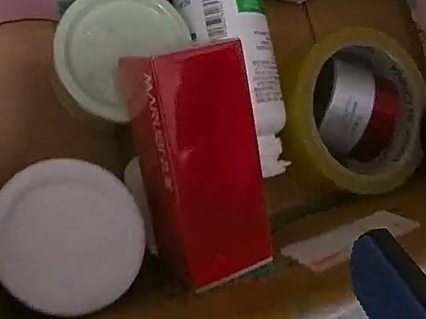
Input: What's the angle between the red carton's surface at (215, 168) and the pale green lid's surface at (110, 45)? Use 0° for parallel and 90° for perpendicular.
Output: 14 degrees
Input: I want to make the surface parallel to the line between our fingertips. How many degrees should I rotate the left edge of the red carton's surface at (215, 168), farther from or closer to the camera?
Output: turn it farther from the camera by 17 degrees
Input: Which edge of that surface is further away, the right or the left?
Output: right
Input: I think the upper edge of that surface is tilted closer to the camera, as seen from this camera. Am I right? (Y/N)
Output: Y
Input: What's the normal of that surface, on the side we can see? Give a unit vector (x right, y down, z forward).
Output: x=0.42, y=0.18, z=-0.89
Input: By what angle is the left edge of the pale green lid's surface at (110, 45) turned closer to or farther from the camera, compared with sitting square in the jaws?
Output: closer by 10 degrees
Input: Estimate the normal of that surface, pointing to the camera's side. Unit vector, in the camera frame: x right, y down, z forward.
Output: x=0.31, y=-0.04, z=-0.95
